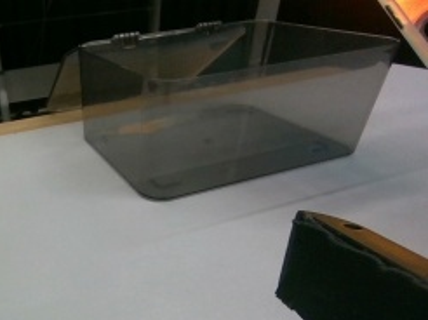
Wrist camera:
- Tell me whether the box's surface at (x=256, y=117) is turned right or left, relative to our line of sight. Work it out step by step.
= Normal (right, down, forward): (0.58, 0.43, -0.69)
Result: right
